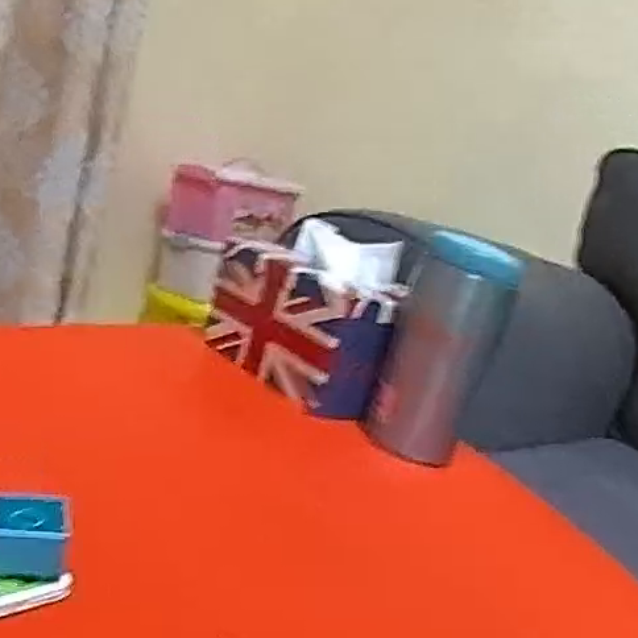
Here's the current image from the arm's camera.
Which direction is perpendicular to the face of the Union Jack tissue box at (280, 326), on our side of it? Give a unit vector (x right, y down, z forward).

(-0.77, -0.07, -0.63)

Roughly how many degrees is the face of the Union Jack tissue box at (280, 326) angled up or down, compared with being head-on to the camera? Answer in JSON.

{"direction": "up", "degrees": 5}

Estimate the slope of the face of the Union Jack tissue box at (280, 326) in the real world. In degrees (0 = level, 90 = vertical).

89°

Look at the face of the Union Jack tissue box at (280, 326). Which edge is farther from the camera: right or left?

The left edge

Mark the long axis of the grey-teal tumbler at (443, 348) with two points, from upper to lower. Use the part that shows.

(482, 240) and (402, 456)

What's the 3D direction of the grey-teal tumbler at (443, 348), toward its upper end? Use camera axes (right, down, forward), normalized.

(0.28, -0.94, -0.19)

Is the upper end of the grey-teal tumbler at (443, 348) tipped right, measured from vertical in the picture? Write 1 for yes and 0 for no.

1

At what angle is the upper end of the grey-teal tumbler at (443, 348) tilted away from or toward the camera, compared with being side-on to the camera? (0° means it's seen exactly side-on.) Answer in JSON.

{"direction": "toward", "degrees": 10}

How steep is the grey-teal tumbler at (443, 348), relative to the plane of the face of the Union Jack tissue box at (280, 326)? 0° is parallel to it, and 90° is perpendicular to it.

2°

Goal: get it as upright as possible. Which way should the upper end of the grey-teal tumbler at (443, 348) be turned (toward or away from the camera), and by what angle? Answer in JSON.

{"turn": "toward", "degrees": 1}

